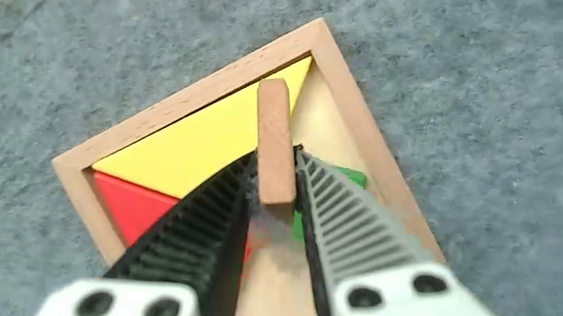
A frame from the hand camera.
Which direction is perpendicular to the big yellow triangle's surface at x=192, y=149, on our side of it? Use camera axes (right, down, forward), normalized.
x=-0.07, y=0.20, z=-0.98
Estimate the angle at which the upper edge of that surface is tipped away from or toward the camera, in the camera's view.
10 degrees toward the camera.
